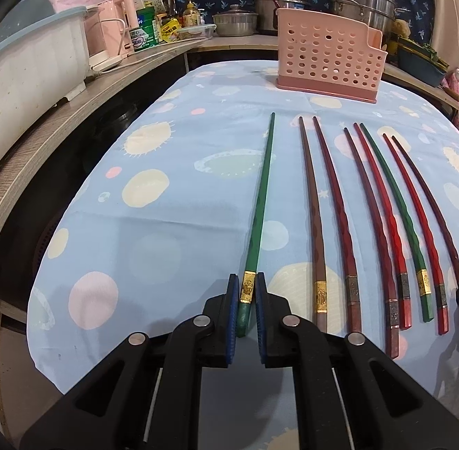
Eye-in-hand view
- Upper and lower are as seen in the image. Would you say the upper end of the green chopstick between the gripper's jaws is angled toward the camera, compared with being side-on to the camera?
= no
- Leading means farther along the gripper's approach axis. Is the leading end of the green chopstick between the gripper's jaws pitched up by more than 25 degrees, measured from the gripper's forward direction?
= yes
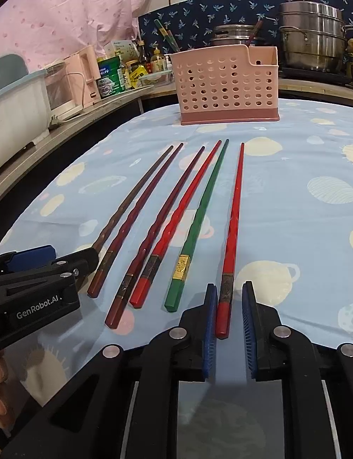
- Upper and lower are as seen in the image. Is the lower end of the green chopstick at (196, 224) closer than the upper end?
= yes
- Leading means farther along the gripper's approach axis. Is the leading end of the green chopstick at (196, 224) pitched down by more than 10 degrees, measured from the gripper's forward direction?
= no
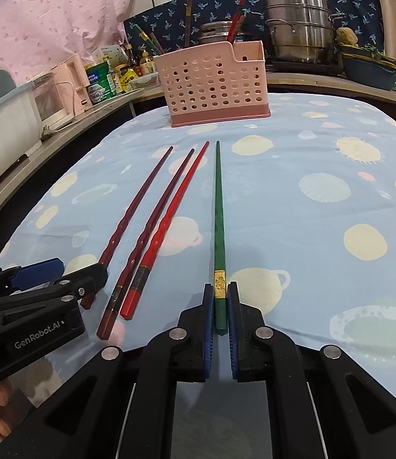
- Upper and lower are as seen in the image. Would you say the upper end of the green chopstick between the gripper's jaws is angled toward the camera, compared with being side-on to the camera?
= no
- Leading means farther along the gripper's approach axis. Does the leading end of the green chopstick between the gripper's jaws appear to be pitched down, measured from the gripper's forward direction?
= no
